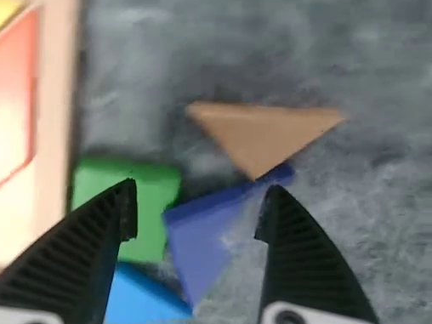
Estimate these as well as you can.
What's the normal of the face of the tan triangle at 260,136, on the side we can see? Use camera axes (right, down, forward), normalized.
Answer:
x=0.09, y=0.44, z=-0.89
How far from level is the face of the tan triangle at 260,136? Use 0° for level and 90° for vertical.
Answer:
2°
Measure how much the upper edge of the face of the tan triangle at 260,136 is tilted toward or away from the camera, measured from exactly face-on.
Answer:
toward by 23°
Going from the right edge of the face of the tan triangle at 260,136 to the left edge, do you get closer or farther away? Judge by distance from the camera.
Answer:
closer
